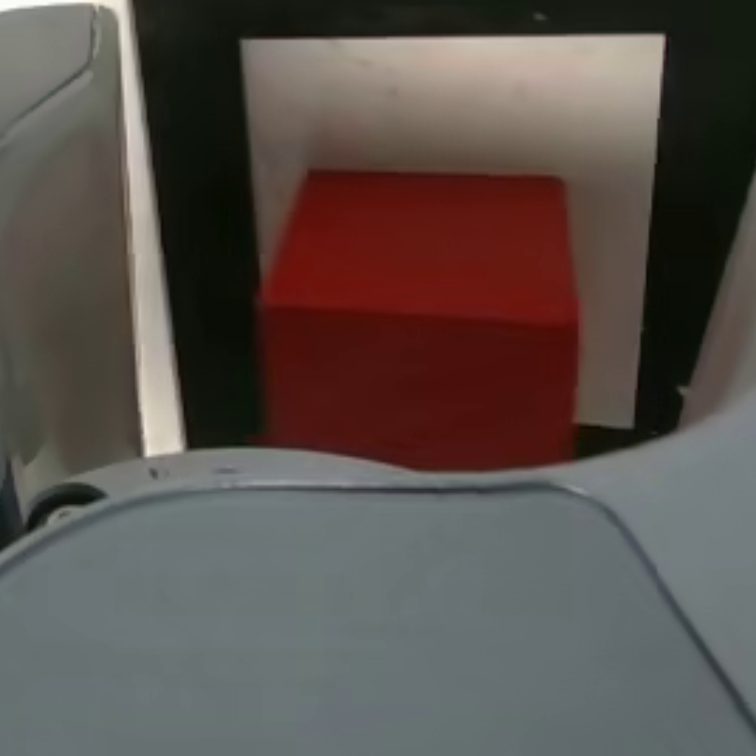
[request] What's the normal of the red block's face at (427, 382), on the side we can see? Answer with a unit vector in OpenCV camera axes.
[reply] [-0.11, 0.57, -0.82]
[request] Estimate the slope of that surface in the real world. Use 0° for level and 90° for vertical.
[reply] 3°
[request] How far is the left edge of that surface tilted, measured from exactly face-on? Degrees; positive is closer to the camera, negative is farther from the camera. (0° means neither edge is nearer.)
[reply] -5
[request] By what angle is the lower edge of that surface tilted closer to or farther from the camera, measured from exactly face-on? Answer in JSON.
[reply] {"direction": "farther", "degrees": 35}
